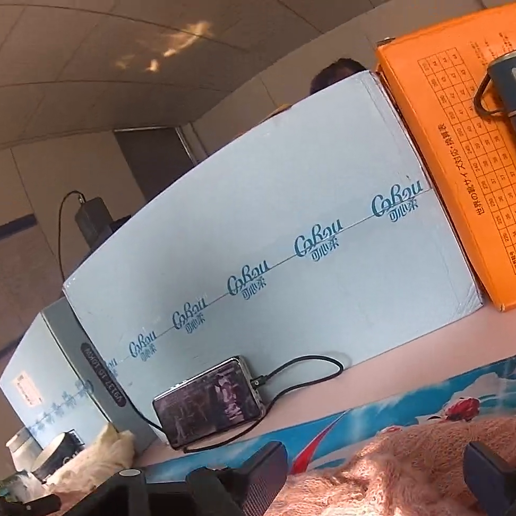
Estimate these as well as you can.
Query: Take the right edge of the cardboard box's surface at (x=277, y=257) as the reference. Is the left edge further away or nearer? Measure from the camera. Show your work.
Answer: Normal (right, down, forward): [-0.31, 0.17, -0.94]
Result: Further away.
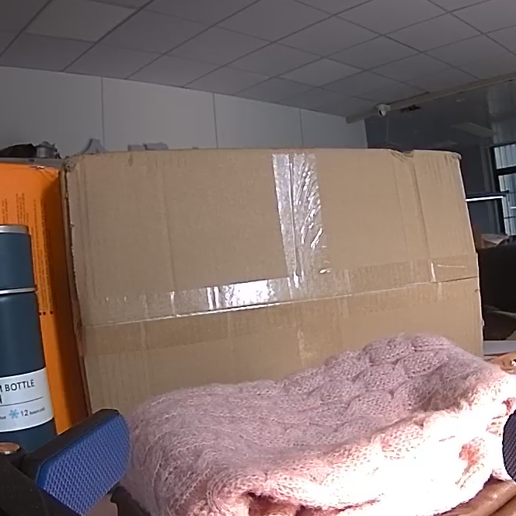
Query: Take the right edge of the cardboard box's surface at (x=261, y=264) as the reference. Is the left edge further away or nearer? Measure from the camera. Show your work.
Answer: Normal (right, down, forward): [0.38, -0.12, -0.92]
Result: Nearer.
